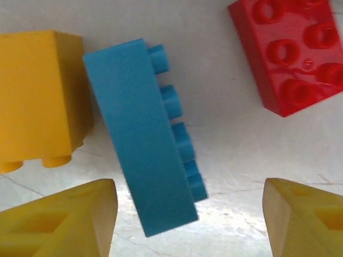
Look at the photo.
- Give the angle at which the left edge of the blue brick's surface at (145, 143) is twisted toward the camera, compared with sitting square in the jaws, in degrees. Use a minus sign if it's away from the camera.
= 6
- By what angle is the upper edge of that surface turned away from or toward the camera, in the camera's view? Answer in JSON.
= {"direction": "toward", "degrees": 19}
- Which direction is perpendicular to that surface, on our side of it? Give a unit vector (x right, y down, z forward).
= (0.05, 0.27, -0.96)
